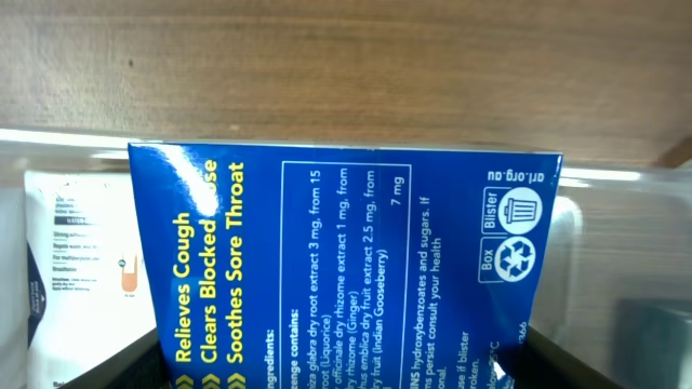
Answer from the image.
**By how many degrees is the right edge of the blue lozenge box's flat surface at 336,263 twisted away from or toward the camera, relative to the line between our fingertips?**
Away from the camera by 3 deg

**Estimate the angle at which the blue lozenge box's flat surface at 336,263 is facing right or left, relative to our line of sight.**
Right by 1 deg

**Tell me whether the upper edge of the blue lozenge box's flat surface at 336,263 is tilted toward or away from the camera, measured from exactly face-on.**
Toward the camera

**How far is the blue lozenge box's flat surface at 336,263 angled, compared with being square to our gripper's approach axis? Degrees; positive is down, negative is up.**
-19

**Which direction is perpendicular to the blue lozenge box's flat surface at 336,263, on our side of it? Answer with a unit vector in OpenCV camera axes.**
(0.05, 0.12, -0.99)

